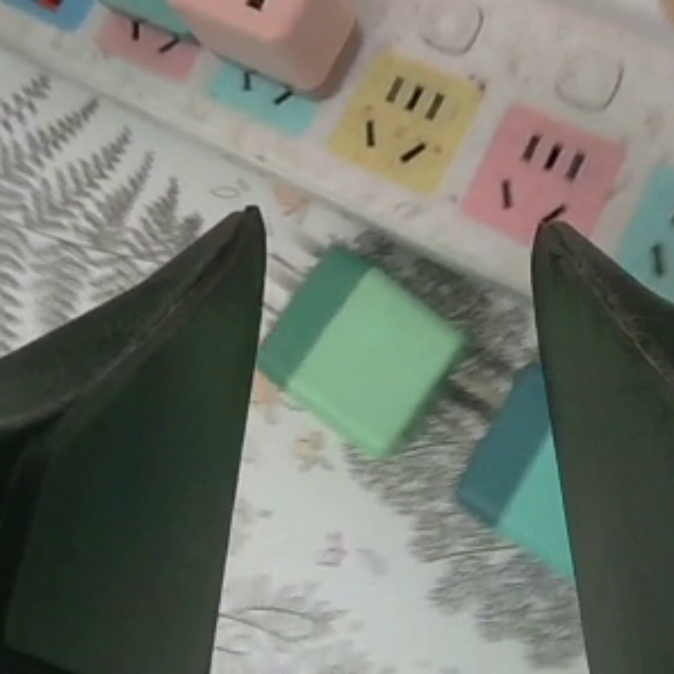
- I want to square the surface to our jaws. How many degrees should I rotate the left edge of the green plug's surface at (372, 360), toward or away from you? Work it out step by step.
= Normal (right, down, forward): [-0.23, -0.05, -0.97]
Line between the fingertips: [1.00, 0.01, -0.08]
Result: Turn it toward me by 9 degrees.
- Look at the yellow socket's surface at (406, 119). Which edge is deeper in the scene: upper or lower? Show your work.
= Normal (right, down, forward): [-0.26, -0.07, -0.96]
Result: Upper.
